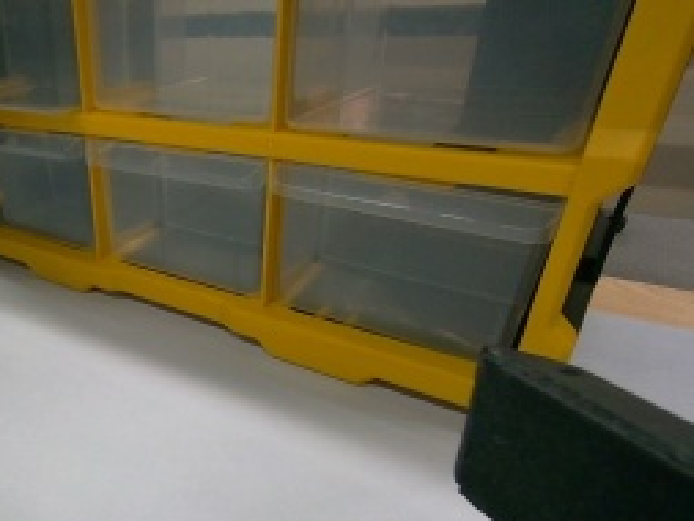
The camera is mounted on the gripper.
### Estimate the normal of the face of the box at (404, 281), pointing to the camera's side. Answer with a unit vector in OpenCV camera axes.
x=-0.37, y=0.37, z=-0.85

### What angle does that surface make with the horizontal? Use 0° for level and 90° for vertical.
89°

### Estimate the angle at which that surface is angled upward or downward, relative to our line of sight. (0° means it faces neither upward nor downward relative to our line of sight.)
downward by 24°

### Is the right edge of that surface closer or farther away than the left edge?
closer

